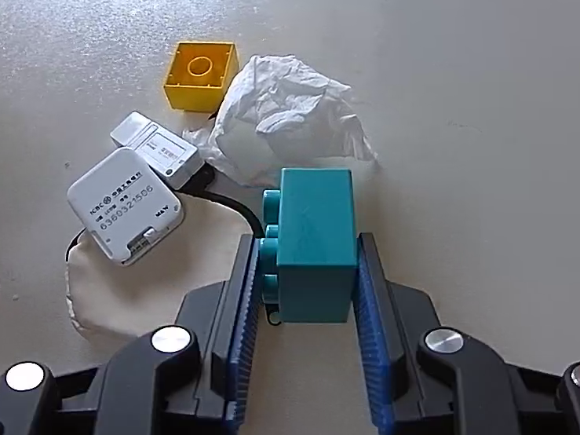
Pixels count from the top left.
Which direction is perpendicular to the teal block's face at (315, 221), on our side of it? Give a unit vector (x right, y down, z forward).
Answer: x=-0.02, y=-0.57, z=-0.82
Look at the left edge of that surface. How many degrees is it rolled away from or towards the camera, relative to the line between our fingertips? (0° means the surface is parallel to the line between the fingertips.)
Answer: 0°.
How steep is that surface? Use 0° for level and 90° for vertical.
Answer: 12°.
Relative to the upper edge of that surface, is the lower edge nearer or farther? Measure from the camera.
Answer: Nearer.
